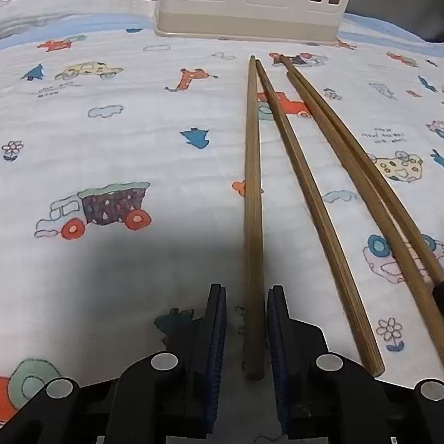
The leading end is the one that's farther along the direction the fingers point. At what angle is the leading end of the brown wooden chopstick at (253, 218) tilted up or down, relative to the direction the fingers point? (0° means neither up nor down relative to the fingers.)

Up by 35 degrees

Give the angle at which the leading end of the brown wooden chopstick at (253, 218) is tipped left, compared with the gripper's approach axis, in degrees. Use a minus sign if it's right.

0

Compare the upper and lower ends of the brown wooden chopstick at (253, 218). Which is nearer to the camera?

Lower

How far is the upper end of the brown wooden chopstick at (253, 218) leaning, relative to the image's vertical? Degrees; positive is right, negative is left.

-1

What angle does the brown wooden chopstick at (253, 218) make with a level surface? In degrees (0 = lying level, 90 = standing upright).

0 degrees

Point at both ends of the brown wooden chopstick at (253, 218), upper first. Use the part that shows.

(250, 56) and (255, 379)

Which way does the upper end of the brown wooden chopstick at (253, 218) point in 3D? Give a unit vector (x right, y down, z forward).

x=0.05, y=-0.79, z=0.61

